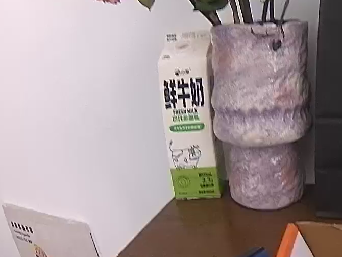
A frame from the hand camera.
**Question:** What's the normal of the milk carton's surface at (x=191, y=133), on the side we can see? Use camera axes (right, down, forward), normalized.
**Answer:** [-0.30, 0.27, -0.92]

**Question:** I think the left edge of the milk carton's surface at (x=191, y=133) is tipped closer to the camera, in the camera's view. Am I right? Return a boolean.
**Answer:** false

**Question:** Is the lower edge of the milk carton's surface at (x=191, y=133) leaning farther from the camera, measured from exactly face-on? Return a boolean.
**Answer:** true

